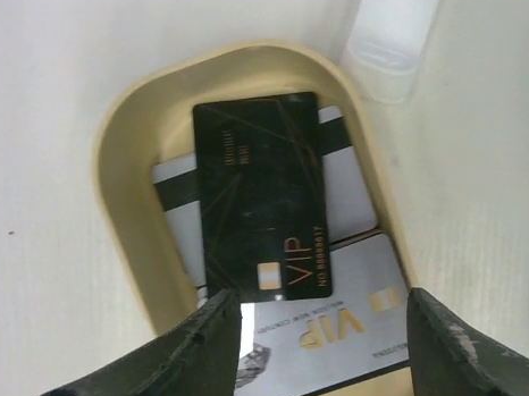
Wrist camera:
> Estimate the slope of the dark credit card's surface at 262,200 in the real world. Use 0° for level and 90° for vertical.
6°
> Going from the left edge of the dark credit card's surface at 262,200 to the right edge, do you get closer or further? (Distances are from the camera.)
closer
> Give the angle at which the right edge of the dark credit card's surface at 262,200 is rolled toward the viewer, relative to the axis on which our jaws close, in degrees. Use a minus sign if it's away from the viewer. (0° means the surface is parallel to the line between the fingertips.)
1
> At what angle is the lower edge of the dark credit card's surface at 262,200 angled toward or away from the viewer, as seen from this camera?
toward the viewer by 3°
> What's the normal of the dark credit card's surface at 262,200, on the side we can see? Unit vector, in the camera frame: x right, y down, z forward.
x=-0.15, y=-0.06, z=-0.99
